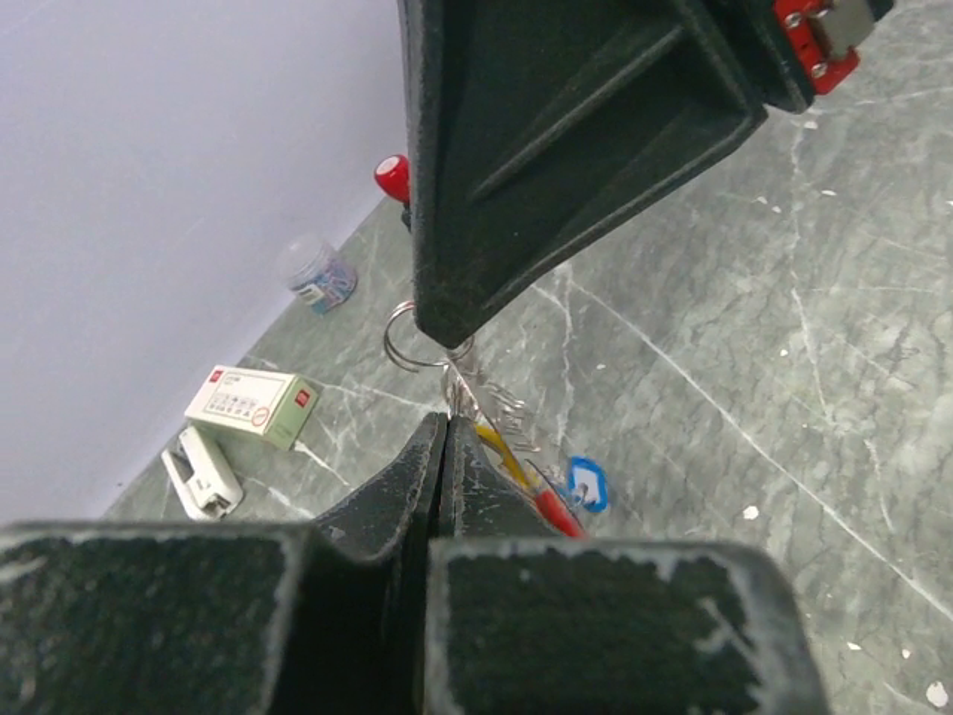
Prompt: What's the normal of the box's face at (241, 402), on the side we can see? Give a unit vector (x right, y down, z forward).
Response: [-0.41, -0.54, -0.74]

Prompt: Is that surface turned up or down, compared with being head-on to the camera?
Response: Up

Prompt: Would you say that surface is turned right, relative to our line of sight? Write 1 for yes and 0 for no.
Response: 0

